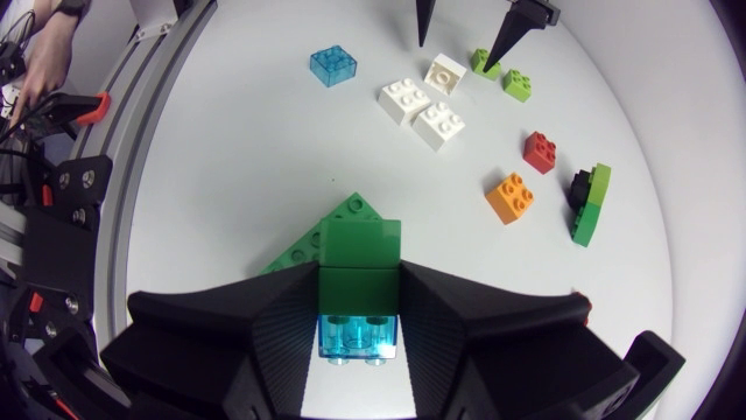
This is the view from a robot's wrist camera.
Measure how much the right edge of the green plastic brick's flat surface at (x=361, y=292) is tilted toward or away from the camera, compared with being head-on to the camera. away by 1°
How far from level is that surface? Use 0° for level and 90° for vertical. 13°
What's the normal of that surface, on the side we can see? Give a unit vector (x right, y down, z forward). x=0.05, y=-0.15, z=-0.99
